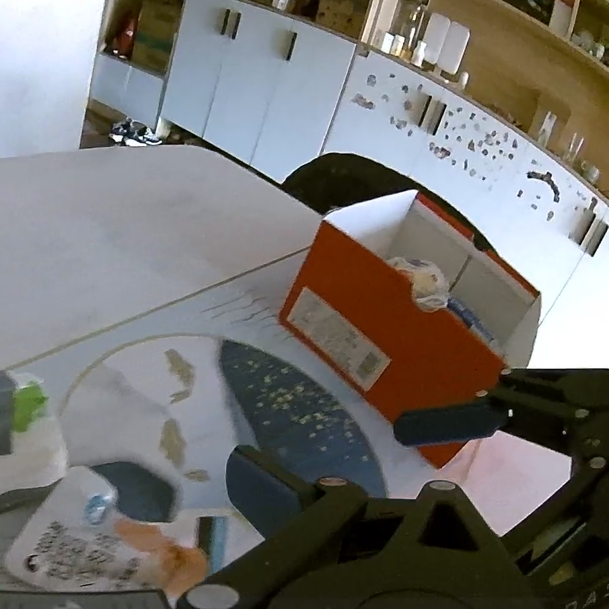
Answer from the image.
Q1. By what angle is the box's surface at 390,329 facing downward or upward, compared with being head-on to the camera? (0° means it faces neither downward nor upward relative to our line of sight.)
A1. Down by 18 deg.

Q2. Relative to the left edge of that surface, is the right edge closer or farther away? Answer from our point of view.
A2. Closer.

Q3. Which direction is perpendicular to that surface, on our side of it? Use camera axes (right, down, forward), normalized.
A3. (-0.48, 0.26, -0.84)

